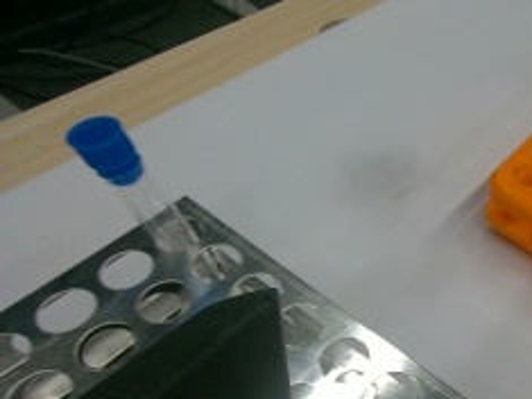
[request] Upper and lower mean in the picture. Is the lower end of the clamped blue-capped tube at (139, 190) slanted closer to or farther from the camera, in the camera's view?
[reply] farther
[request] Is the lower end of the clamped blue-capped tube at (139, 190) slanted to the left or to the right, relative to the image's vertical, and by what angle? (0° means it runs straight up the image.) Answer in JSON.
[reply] {"direction": "right", "degrees": 39}
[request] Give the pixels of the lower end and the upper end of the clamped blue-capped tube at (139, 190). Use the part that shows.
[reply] (187, 251) and (83, 121)
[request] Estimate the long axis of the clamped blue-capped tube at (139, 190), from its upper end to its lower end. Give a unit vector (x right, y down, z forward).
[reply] [0.25, 0.61, 0.75]
